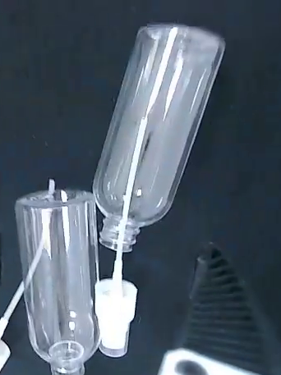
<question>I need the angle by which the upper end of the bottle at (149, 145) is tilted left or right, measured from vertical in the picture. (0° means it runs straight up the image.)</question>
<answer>right by 19 degrees</answer>
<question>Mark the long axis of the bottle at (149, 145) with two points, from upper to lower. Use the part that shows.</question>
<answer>(190, 26) and (113, 250)</answer>
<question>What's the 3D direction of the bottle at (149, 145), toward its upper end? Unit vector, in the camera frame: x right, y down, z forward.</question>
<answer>x=0.31, y=-0.95, z=-0.09</answer>
